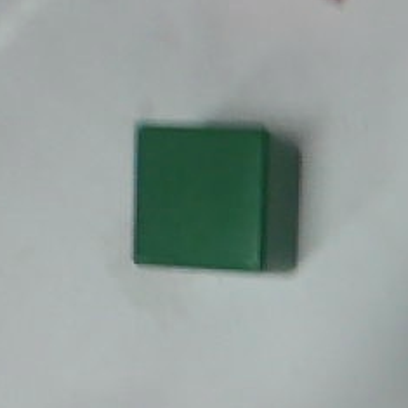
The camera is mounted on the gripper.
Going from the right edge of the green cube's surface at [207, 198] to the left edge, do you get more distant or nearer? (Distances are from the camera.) more distant
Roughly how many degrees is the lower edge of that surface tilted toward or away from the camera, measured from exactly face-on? 2° toward
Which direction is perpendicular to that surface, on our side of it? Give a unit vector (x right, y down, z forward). x=-0.37, y=-0.03, z=-0.93
